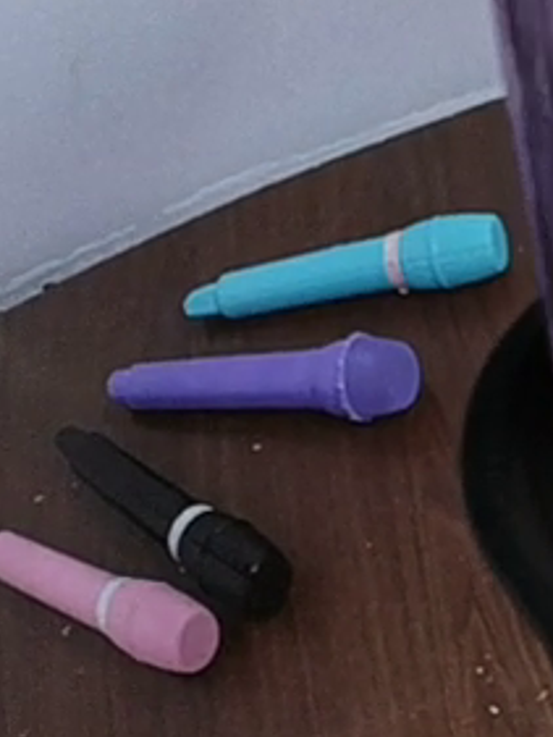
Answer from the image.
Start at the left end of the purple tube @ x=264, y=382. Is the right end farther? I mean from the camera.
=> Nope.
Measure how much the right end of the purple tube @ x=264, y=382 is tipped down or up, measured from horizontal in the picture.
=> Up by 2°.
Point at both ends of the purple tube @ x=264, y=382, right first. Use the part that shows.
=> x=420, y=377 and x=108, y=389
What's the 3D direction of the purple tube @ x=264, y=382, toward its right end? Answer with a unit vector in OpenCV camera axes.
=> x=0.79, y=-0.03, z=-0.61
